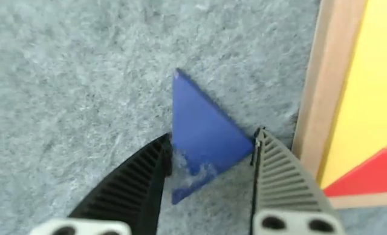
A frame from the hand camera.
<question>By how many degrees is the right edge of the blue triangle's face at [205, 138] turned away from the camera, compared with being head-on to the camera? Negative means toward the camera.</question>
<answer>0</answer>
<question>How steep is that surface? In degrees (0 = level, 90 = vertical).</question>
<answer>6°</answer>
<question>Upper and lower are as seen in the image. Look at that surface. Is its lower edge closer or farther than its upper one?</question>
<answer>farther</answer>
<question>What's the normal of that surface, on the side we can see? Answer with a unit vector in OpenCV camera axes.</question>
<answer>x=-0.03, y=0.53, z=-0.85</answer>
